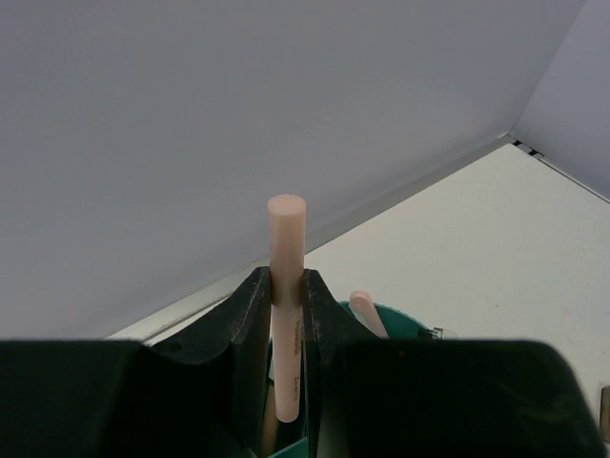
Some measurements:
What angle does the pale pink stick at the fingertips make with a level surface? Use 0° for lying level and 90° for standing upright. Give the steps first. Ends: lower [286, 422]; upper [288, 195]
Axis, upper to lower (right, down, forward): (-0.03, 0.90, 0.43)
Up: (0.07, -0.66, -0.75)
Result: 67 degrees
